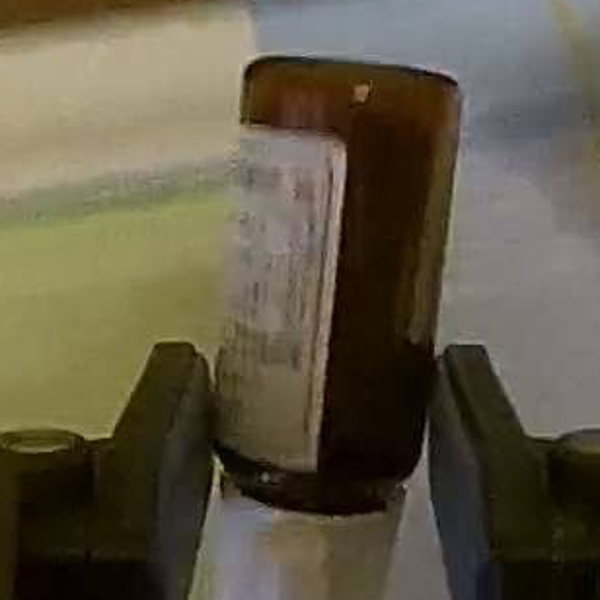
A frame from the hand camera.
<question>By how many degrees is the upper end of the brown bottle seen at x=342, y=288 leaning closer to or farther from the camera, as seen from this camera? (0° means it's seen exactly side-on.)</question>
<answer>5 degrees farther from the camera</answer>
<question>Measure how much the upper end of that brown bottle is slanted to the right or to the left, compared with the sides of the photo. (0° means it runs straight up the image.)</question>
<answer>7 degrees to the right</answer>
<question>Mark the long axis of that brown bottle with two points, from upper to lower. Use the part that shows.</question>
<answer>x=370, y=63 and x=314, y=512</answer>
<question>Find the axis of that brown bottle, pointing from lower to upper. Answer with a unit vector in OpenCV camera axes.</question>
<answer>[0.13, -0.99, 0.08]</answer>
